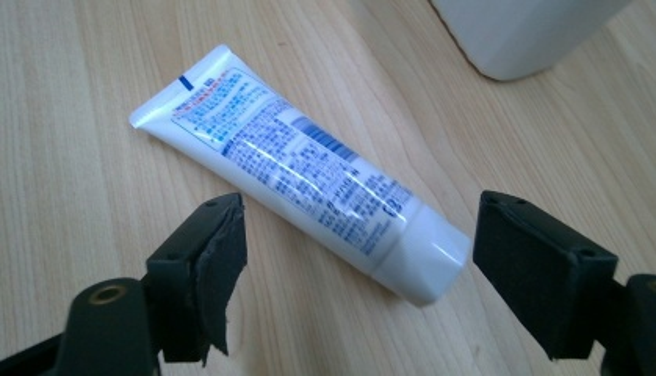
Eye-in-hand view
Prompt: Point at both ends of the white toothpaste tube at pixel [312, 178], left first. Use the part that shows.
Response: [163, 70] and [452, 281]

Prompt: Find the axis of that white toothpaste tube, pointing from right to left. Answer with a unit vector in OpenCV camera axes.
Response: [-0.79, -0.57, 0.24]

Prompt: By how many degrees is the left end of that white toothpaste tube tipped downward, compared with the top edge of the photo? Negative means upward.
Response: -36

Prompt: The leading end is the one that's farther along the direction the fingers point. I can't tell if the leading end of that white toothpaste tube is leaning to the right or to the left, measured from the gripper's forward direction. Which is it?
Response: left

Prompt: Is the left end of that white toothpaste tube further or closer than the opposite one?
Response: further

